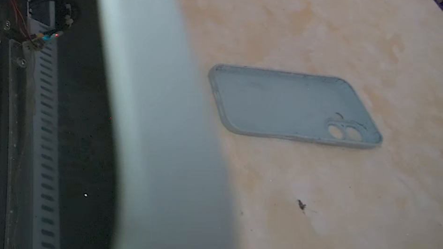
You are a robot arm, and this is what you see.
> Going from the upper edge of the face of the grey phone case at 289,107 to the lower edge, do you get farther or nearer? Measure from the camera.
nearer
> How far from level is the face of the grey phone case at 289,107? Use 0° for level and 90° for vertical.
1°
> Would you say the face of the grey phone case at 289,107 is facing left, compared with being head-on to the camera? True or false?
false
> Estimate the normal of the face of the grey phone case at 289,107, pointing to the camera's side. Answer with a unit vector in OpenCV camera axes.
(0.55, -0.38, -0.75)
